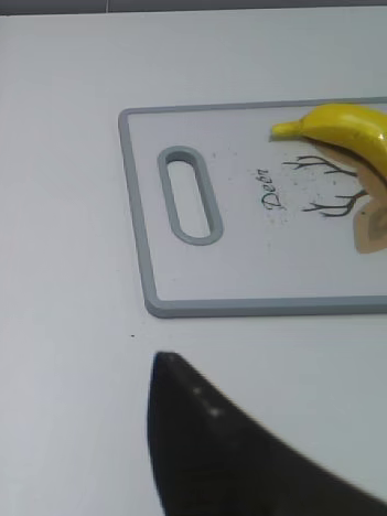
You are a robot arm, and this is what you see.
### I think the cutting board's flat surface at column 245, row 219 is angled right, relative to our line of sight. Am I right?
Yes.

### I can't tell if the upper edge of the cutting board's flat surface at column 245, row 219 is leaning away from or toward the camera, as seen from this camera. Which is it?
Away.

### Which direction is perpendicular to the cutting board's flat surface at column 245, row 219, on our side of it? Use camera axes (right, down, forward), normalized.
[0.18, -0.61, -0.77]

